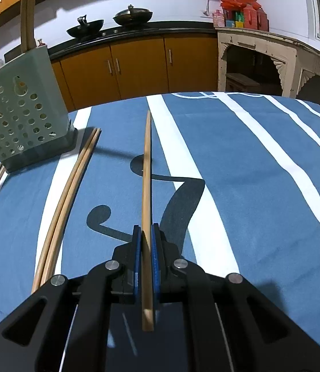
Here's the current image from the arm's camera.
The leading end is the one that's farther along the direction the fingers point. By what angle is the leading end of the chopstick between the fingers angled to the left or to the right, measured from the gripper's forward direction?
1° right
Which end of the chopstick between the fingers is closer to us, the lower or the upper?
Lower
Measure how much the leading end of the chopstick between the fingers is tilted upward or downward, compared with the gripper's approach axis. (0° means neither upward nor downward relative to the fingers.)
34° up
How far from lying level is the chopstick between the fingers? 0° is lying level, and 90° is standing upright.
1°
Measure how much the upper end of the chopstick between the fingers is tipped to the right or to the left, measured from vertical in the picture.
0°
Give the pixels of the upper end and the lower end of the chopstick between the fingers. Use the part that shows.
[147, 110] and [146, 331]
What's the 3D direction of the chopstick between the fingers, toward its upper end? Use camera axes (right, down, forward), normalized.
(-0.04, -0.75, 0.66)
